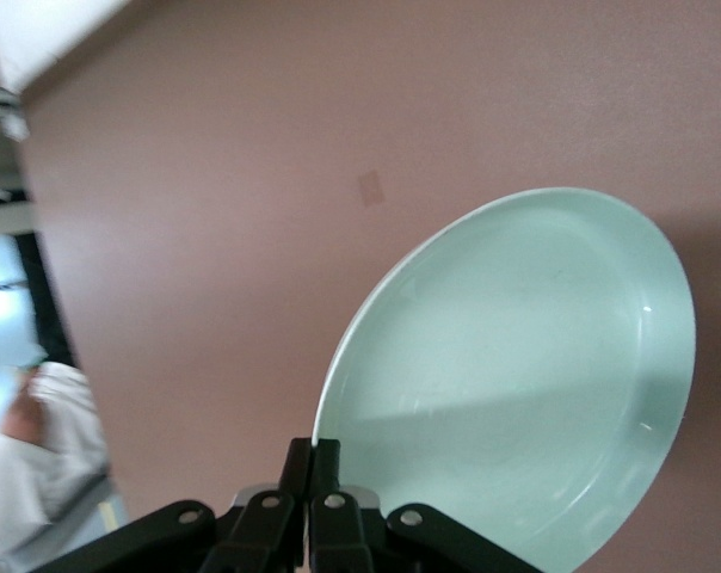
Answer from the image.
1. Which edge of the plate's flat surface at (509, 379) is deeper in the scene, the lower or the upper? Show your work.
Normal (right, down, forward): [0.27, 0.24, -0.93]
Result: lower
